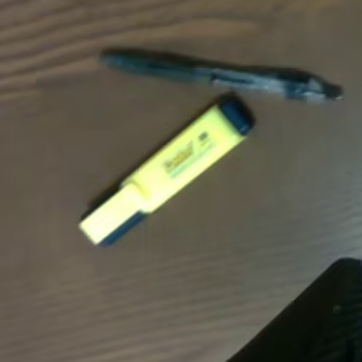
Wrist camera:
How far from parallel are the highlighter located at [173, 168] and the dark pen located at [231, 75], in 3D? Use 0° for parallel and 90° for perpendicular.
48°
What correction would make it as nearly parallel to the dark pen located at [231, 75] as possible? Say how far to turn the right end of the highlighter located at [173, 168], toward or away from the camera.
turn it 3° away from the camera
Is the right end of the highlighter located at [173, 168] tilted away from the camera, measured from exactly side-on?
no
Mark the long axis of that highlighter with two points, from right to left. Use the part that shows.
[246, 107] and [90, 238]
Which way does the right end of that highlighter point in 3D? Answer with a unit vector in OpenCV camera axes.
(0.65, -0.60, -0.46)
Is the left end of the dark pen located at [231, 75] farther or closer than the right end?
farther
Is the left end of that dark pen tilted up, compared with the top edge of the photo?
yes
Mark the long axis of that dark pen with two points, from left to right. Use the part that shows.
[100, 56] and [342, 91]
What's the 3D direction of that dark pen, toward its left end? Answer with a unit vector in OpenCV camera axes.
(-0.90, -0.17, 0.41)
